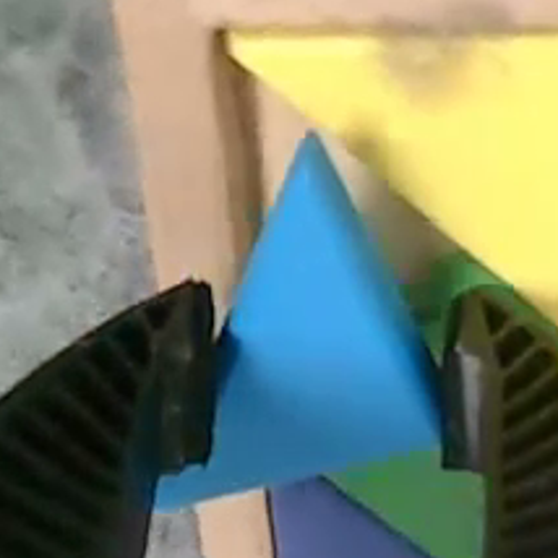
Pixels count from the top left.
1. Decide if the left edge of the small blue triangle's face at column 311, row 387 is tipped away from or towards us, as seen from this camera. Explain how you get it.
Normal (right, down, forward): x=-0.23, y=0.39, z=-0.89
Result: Away
